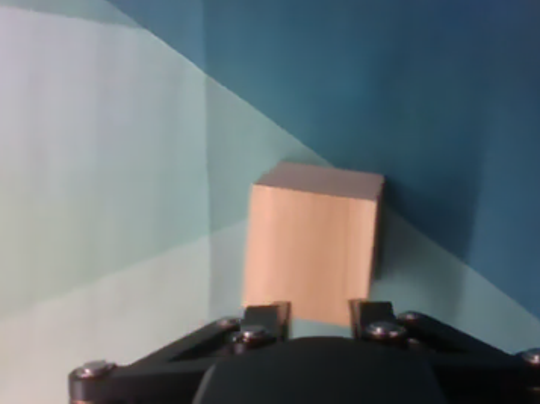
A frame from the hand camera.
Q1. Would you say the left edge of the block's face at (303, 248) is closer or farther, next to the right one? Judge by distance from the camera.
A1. farther

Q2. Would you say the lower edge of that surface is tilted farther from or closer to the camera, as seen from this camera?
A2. farther

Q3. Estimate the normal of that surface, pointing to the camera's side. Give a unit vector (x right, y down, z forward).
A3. x=-0.23, y=0.23, z=-0.95

